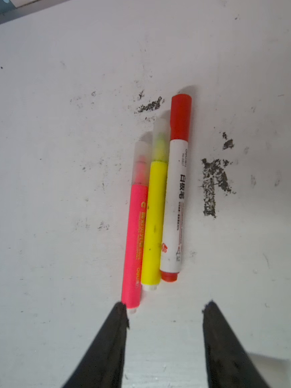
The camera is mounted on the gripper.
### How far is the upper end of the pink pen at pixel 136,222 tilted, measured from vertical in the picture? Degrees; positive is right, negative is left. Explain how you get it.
Ends: upper 144,141; lower 128,313
Result: 5

